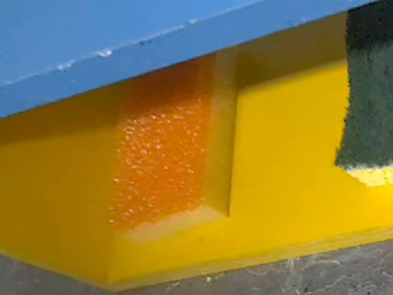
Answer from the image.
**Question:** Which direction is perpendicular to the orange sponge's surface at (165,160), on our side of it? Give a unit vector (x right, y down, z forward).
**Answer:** x=-0.73, y=-0.42, z=-0.54

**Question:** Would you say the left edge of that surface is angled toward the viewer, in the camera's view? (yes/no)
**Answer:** no

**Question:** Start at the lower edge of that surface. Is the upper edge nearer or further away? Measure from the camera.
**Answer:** further away

